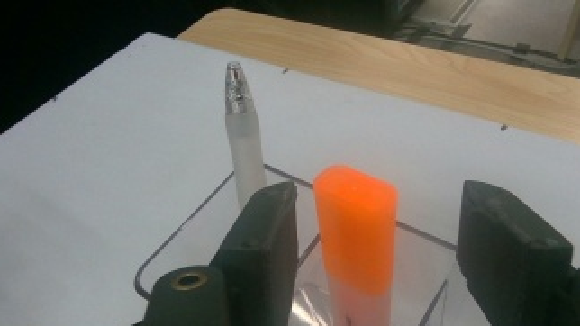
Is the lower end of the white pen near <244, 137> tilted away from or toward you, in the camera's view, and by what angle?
away from me by 16 deg
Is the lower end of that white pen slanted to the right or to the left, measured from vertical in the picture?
to the right
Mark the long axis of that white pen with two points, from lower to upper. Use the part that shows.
<254, 206> and <233, 62>
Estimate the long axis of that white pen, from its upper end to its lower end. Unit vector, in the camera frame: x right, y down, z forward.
x=0.08, y=0.94, z=0.34
